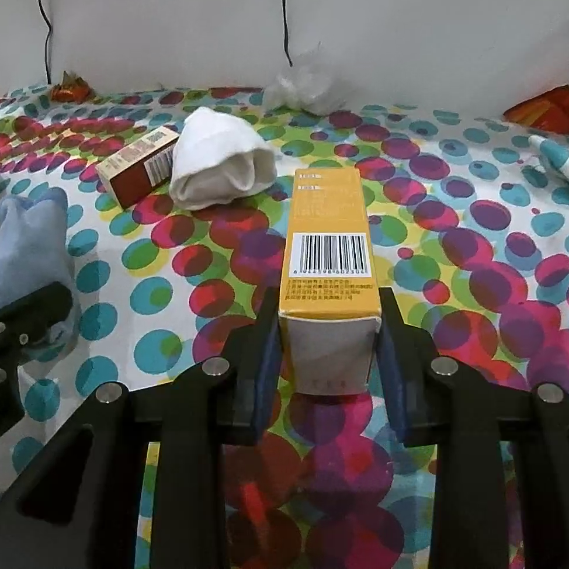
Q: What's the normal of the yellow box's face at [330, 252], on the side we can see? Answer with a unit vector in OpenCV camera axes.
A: (-0.09, -0.67, -0.74)
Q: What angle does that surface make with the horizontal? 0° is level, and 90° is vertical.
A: 7°
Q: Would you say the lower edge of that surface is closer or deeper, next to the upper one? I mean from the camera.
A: Closer
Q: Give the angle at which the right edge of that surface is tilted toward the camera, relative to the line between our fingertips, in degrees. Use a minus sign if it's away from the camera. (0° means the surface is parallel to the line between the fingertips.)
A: 1
